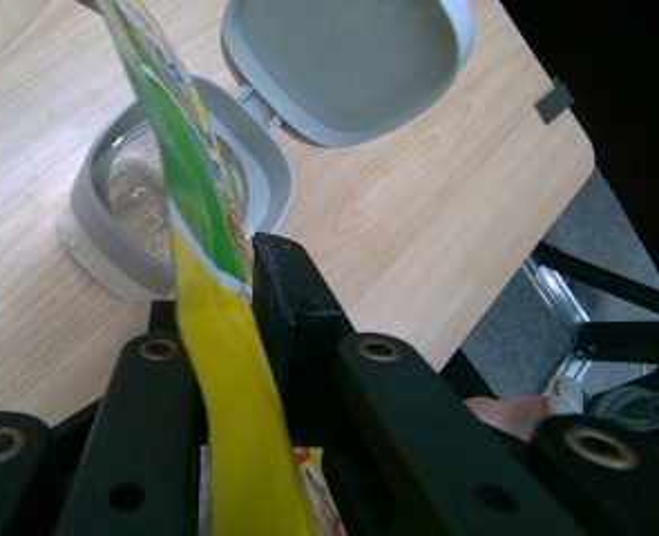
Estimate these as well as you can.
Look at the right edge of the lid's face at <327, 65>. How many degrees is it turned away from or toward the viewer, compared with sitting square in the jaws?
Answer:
toward the viewer by 37°
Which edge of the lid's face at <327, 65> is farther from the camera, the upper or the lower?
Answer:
the lower edge
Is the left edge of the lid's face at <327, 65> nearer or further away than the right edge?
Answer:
further away
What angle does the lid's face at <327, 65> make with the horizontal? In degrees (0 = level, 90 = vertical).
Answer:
83°
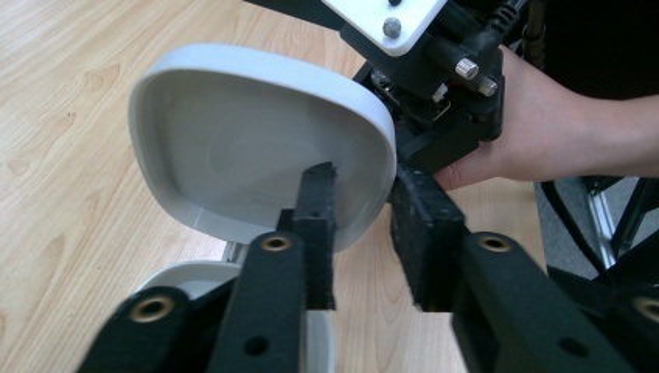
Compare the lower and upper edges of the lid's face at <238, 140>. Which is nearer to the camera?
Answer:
the upper edge
